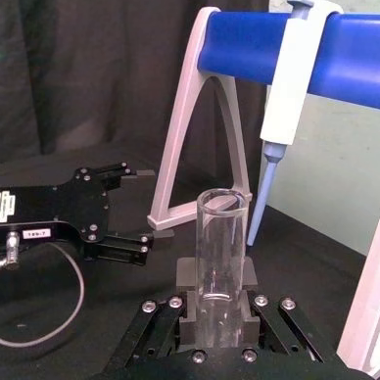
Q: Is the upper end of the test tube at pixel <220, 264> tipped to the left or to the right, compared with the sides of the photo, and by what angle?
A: 2° right
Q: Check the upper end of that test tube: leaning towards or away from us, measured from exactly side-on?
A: Towards
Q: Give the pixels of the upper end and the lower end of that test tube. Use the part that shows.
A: <222, 189> and <217, 348>
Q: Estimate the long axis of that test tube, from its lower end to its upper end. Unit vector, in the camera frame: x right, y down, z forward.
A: [0.01, -0.94, -0.35]
